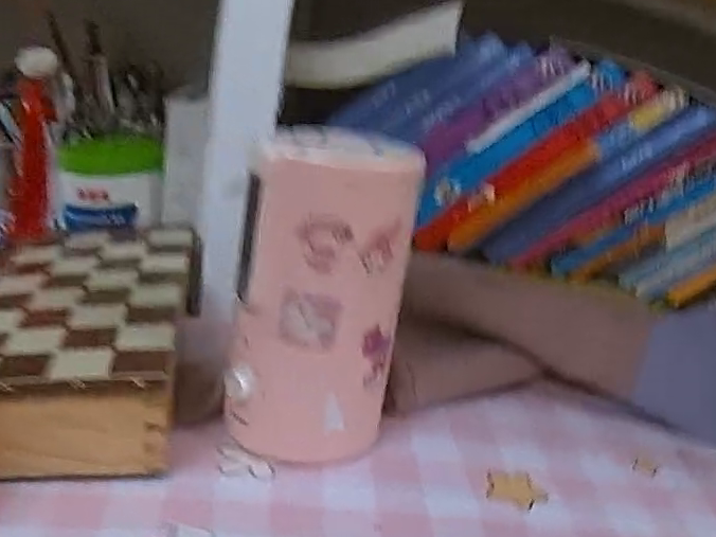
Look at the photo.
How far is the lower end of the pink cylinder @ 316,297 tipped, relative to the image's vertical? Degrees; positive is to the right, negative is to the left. -8
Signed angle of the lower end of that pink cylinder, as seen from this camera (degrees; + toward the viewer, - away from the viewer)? -21
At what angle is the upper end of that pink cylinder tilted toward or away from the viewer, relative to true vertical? Away from the viewer by 1 degree.
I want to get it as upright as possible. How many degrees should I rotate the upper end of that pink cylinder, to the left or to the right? Turn it to the right by 1 degree.
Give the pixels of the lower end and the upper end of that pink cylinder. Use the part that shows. 296,464 and 341,131
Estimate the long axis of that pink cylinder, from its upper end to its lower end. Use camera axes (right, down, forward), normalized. (-0.14, 0.94, 0.30)
